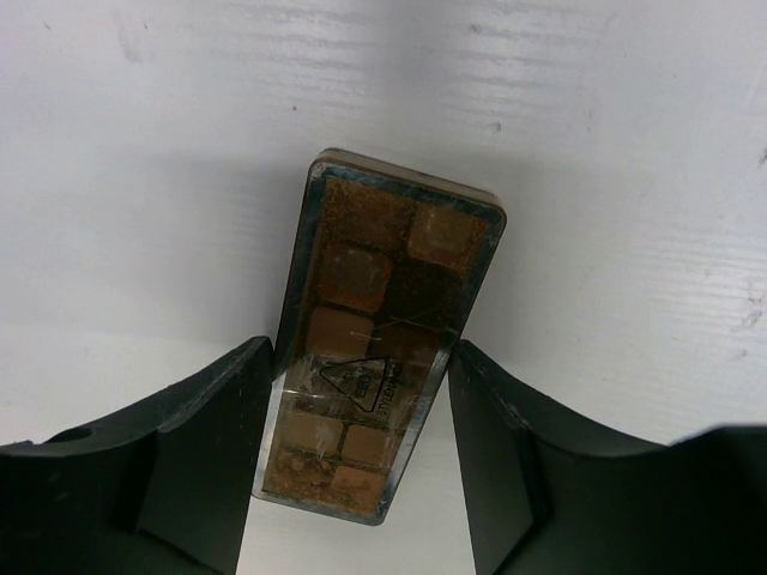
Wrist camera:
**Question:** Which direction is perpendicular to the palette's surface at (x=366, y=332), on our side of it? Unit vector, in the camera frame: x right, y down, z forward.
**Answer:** (-0.02, 0.42, -0.91)

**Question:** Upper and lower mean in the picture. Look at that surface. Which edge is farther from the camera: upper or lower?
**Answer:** Lower

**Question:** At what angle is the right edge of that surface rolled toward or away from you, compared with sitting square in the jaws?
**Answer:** Toward by 2°

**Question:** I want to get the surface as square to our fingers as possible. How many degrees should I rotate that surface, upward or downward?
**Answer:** Turn it down by 25°

